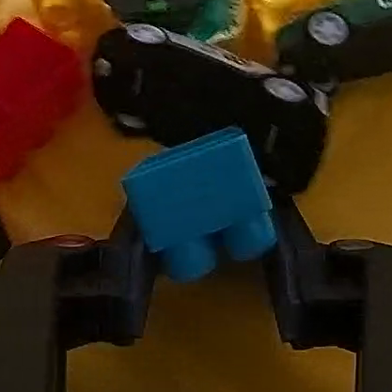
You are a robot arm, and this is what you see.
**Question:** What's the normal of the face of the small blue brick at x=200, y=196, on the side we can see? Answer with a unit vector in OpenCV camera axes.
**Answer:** (0.05, 0.24, -0.97)

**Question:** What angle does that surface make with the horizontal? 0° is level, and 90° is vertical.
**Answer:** 40°

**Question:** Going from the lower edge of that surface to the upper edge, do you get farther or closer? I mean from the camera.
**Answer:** closer

